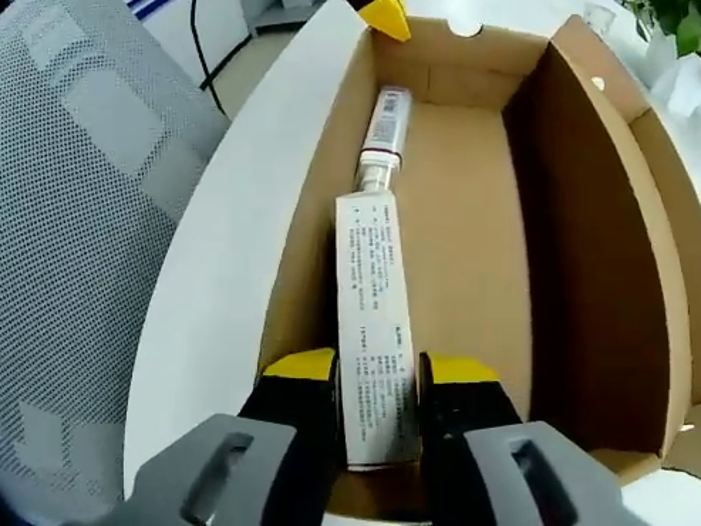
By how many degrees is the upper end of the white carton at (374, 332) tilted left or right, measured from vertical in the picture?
left by 4°
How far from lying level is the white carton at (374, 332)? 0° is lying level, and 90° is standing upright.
3°
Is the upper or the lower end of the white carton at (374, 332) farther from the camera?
upper
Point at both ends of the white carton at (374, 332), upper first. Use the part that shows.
(366, 193) and (384, 469)
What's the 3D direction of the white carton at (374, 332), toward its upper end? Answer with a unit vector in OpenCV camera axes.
(-0.03, -0.94, 0.34)
